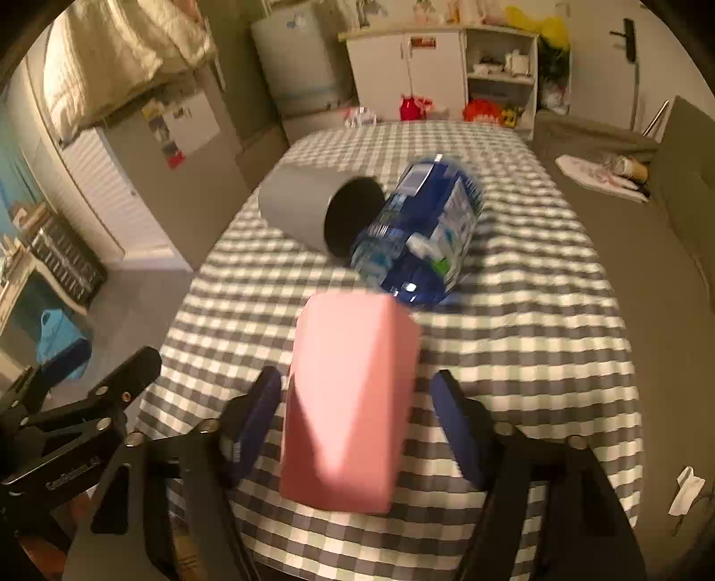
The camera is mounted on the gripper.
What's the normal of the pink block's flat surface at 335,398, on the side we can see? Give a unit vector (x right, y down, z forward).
[-0.20, -0.49, -0.85]
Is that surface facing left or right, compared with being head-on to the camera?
Left.
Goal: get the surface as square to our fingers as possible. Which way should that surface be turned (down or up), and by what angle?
Turn it 43 degrees down.
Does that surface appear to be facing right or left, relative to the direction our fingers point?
Left.
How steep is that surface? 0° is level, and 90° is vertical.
8 degrees.
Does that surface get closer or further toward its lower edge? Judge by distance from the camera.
Closer.
